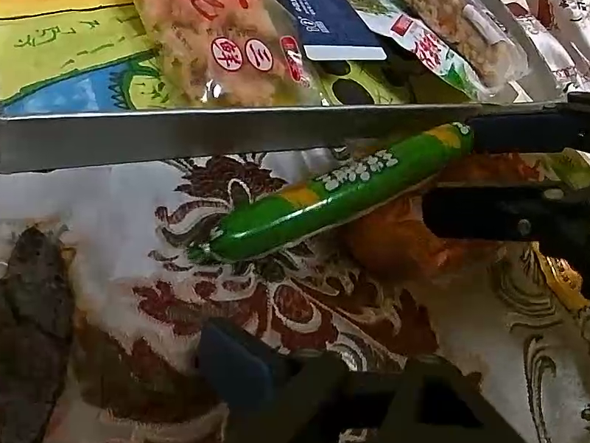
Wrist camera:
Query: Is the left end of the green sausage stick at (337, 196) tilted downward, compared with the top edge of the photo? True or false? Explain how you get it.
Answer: Ends: left (195, 255); right (474, 133)
Result: true
